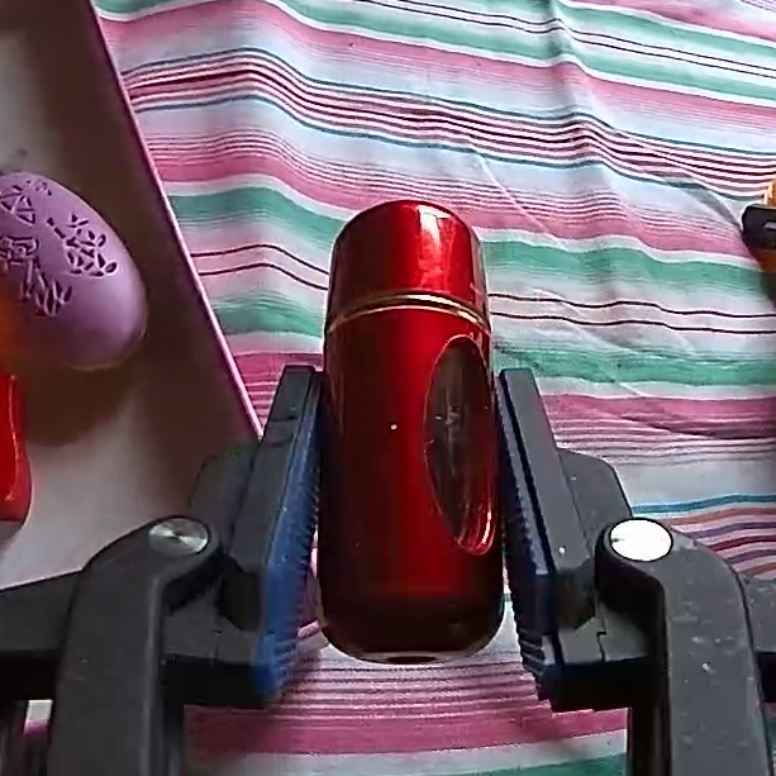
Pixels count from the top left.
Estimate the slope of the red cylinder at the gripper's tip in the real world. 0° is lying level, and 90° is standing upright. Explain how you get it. Ends: upper (410, 201); lower (402, 661)
Axis, lower to upper (right, down, forward): x=0.03, y=-0.92, z=0.39
Up: x=0.17, y=-0.51, z=-0.84
Result: 8°
